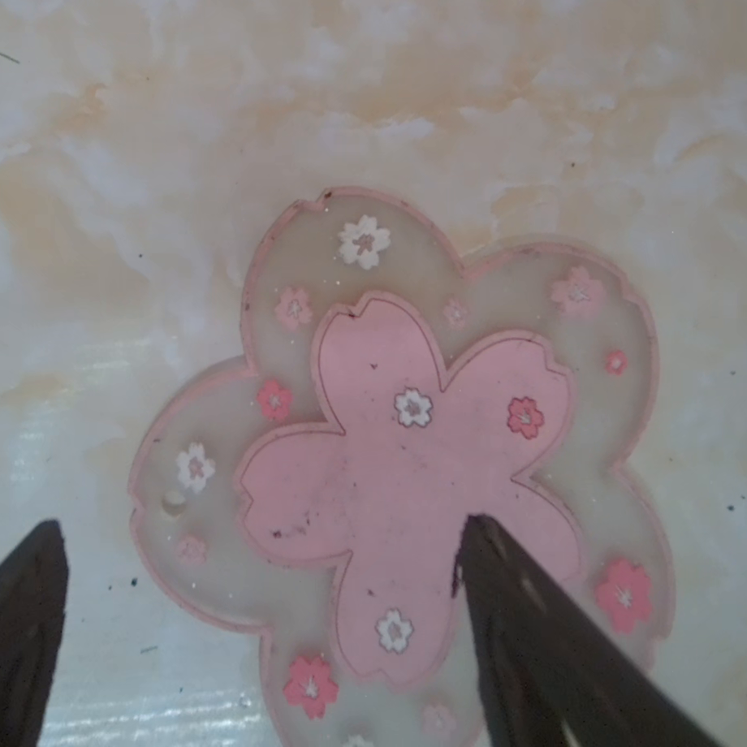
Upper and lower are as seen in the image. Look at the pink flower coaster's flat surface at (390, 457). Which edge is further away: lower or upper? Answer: the lower edge
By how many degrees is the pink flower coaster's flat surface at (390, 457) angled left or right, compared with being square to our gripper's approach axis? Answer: right by 2°
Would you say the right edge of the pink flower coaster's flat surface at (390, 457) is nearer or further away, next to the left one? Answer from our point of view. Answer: further away
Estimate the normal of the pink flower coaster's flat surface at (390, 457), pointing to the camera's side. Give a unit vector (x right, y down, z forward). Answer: x=0.23, y=0.16, z=-0.96
